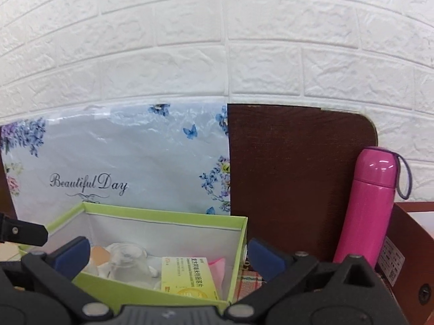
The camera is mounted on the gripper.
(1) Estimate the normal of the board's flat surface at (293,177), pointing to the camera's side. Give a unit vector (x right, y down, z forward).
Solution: x=-0.15, y=0.19, z=-0.97
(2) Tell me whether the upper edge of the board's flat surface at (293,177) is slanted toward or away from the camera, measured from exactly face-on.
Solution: Toward.
